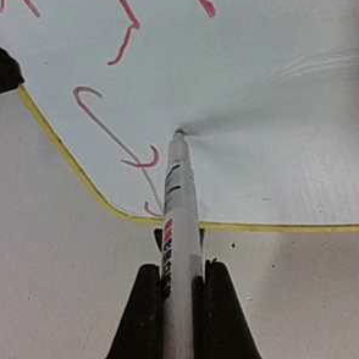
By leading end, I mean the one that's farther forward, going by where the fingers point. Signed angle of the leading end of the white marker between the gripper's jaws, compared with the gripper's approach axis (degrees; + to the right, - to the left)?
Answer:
-1
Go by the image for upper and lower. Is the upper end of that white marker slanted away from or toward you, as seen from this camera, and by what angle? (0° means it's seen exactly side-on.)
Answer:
Away from me by 59°.
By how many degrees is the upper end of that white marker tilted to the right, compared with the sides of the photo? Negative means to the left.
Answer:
-1
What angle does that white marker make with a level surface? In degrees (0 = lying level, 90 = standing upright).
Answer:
40°.
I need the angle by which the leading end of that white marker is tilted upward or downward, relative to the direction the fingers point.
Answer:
Downward by 14°.
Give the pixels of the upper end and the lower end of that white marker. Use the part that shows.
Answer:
(180,131) and (183,358)
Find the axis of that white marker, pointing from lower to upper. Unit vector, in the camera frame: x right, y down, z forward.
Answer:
x=0.00, y=-0.47, z=0.88
